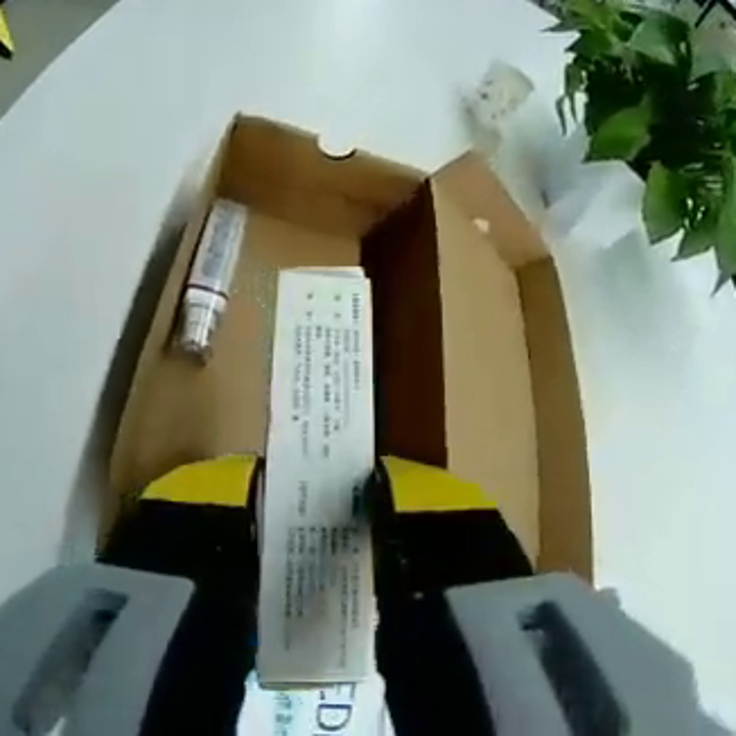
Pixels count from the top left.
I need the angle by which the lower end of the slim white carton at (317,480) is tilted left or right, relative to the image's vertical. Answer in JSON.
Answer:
{"direction": "left", "degrees": 2}
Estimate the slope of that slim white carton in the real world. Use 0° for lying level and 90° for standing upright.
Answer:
5 degrees.
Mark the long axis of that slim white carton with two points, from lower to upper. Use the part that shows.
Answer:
(310,688) and (323,266)
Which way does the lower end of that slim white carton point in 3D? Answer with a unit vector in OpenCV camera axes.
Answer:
x=0.02, y=0.95, z=-0.32
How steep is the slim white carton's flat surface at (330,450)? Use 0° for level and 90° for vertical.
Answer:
10 degrees.
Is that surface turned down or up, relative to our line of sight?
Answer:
Up.
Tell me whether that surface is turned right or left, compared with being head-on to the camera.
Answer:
Right.
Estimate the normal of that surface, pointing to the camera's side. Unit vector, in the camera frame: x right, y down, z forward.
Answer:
x=0.27, y=-0.32, z=-0.91
